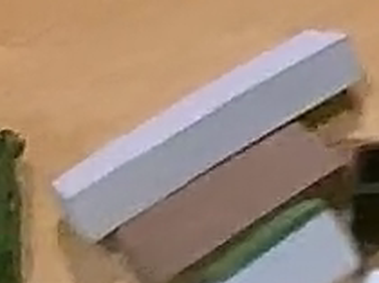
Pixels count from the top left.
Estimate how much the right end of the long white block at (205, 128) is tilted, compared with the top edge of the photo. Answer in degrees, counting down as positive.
-32
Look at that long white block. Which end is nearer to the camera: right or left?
The left end.
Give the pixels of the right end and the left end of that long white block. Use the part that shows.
(350, 44) and (65, 219)
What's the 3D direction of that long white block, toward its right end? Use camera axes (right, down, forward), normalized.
(0.84, -0.50, 0.20)
